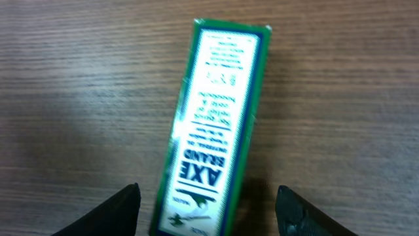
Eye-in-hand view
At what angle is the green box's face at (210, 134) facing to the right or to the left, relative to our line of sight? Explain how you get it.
Normal (right, down, forward): [-0.19, -0.10, -0.98]
Result: 10° left.
